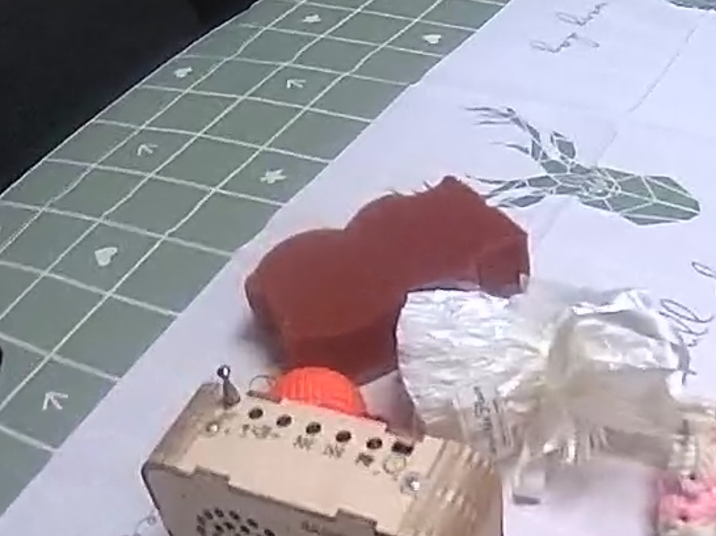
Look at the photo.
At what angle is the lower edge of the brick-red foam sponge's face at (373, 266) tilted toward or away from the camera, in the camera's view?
toward by 50°
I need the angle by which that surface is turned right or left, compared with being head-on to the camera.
left by 11°
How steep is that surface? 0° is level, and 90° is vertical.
1°
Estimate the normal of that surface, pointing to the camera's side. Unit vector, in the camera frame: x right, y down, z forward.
x=-0.13, y=-0.76, z=-0.64
